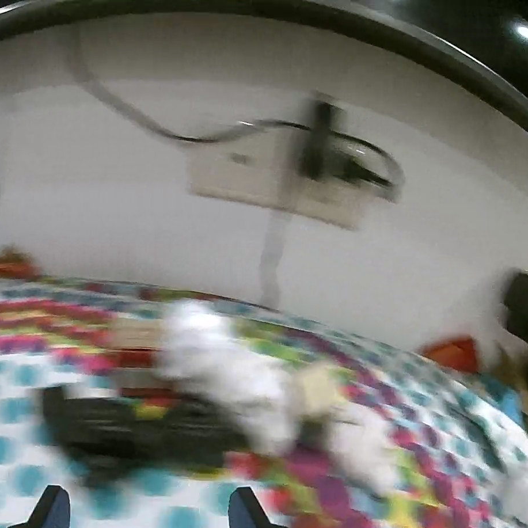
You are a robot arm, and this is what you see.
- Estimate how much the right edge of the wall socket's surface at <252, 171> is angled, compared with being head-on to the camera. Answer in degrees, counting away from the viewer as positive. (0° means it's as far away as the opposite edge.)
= -3
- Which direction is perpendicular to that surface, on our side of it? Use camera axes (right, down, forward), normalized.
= [-0.04, 0.35, -0.93]
